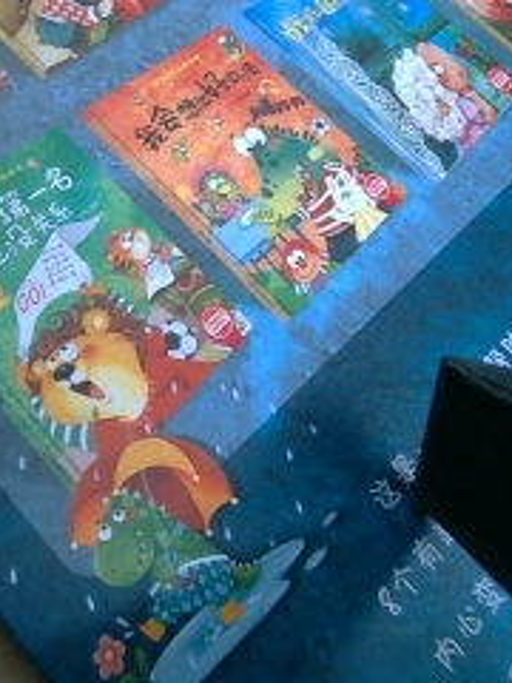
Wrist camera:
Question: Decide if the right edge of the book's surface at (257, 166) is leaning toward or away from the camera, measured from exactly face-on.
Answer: away

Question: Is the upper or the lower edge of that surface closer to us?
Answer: lower

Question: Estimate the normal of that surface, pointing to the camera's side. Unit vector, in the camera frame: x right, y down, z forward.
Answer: [0.41, -0.35, -0.84]

